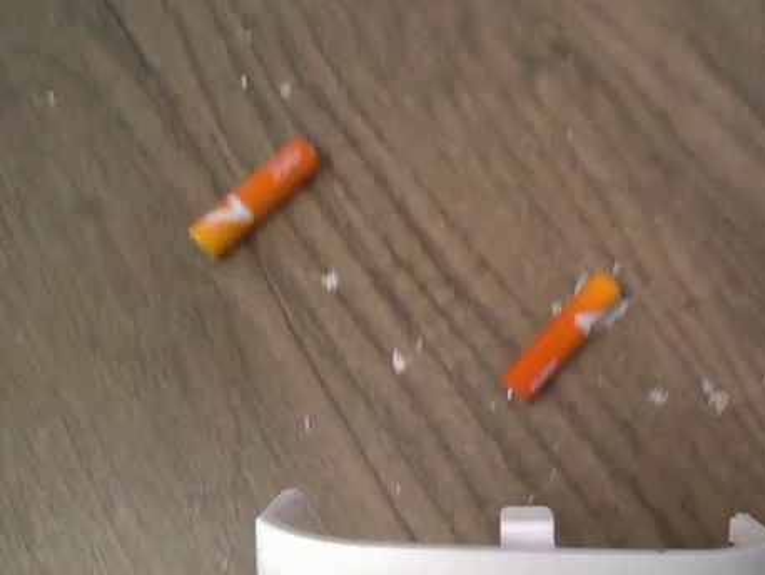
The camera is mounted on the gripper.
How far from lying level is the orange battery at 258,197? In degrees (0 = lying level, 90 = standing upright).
2 degrees.
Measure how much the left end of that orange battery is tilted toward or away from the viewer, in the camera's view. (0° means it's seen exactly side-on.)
Toward by 9 degrees.
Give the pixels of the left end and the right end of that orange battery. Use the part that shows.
201,246 and 314,149
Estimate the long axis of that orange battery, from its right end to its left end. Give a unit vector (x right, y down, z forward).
x=-0.71, y=0.68, z=-0.19
